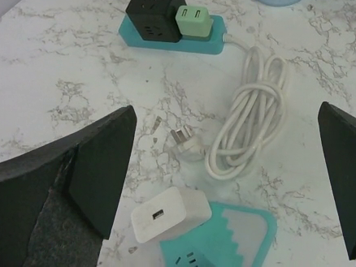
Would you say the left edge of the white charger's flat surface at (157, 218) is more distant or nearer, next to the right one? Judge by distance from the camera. more distant
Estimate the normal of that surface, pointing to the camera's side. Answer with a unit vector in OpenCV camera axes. x=-0.48, y=-0.22, z=-0.85
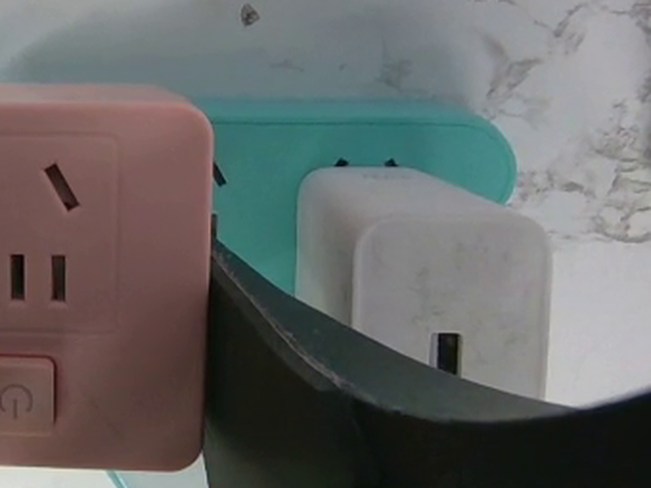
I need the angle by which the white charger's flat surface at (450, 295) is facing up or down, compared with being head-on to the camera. 24 deg down
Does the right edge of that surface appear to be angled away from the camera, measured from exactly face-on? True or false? true
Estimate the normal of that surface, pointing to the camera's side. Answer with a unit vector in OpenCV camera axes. x=0.11, y=0.34, z=-0.93
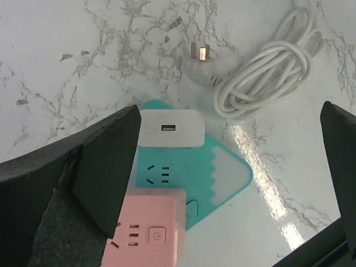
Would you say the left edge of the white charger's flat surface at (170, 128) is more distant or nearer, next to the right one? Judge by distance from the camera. more distant
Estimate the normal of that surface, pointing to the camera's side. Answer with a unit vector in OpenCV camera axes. x=-0.14, y=-0.05, z=-0.99
